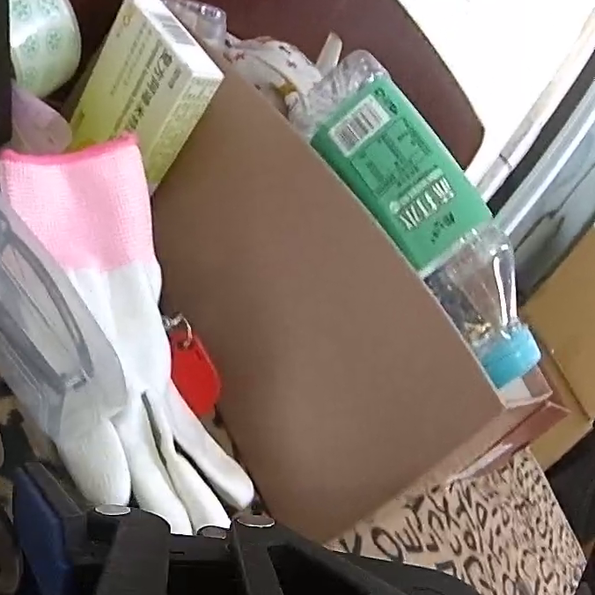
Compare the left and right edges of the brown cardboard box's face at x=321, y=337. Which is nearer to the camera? right
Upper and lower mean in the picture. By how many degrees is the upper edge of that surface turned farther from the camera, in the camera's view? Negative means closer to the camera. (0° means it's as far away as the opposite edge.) 0
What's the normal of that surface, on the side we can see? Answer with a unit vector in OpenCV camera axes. [-0.47, -0.05, -0.88]
